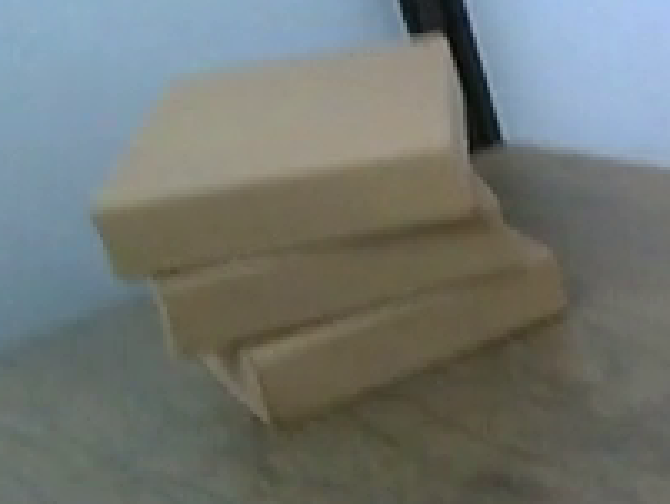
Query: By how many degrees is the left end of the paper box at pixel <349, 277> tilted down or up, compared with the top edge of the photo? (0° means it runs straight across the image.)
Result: 12 deg down
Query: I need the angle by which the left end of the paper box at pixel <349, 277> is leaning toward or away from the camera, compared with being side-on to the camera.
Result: 2 deg toward
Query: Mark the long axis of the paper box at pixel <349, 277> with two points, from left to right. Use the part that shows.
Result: <160, 318> and <520, 239>
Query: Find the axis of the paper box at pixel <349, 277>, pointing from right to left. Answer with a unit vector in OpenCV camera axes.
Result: [-0.97, 0.25, -0.02]
